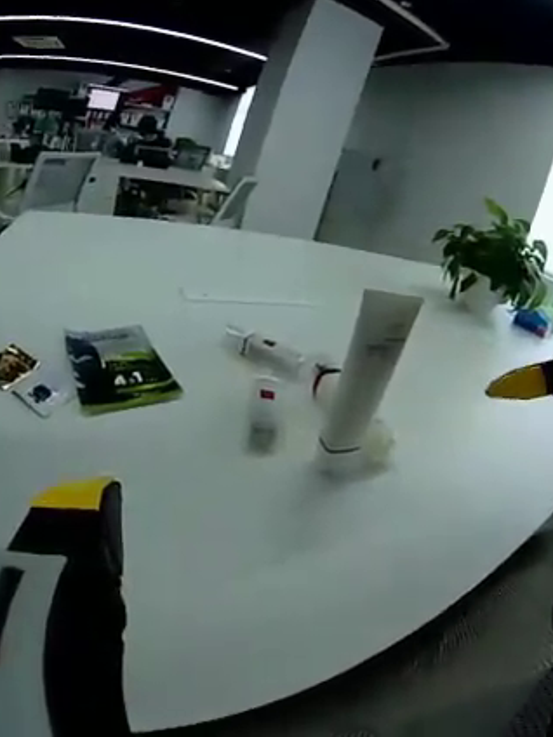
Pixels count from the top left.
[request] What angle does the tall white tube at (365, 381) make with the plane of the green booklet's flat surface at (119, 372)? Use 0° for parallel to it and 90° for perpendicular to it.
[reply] 87°.
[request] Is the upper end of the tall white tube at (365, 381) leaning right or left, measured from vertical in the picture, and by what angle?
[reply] 20° right.
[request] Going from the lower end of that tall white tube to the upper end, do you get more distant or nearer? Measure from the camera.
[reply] Nearer.
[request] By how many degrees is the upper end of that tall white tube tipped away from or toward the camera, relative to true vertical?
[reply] 1° away.
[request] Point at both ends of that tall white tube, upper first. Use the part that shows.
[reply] (396, 289) and (331, 471)
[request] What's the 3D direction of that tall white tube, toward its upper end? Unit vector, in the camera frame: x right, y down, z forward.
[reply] x=0.19, y=-0.85, z=-0.50
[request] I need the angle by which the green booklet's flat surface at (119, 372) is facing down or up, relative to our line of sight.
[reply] 54° up.
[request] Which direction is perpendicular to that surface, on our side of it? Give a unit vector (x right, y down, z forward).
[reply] x=0.23, y=-0.82, z=-0.52
